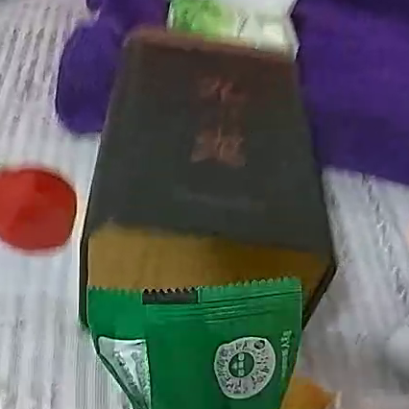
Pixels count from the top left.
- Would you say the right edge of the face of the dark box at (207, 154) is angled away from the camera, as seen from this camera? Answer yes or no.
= yes
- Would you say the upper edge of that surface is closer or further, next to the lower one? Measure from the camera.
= further
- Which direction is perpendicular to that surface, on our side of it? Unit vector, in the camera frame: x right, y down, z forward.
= (0.17, -0.69, -0.71)
